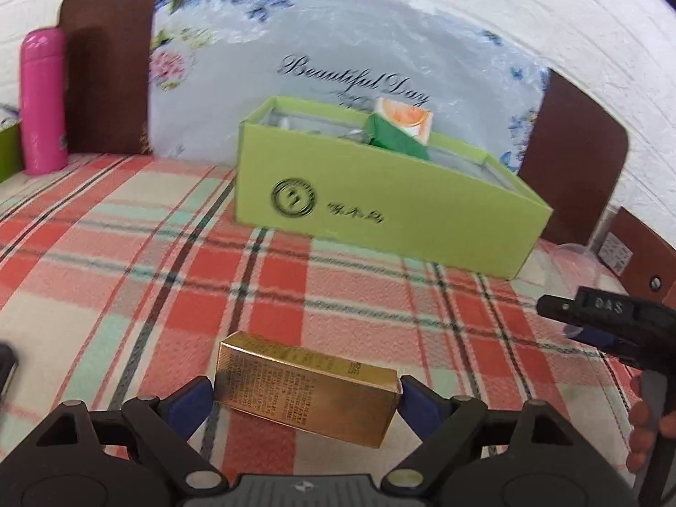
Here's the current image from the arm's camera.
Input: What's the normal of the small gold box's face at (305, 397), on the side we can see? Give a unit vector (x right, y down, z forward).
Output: x=-0.07, y=0.00, z=-1.00
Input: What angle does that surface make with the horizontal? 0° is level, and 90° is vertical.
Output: 58°
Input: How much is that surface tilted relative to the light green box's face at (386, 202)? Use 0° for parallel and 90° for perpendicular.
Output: 35°
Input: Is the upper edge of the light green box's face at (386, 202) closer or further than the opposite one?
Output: closer
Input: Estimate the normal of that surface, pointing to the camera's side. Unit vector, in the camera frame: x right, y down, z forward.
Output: x=0.02, y=0.57, z=-0.82
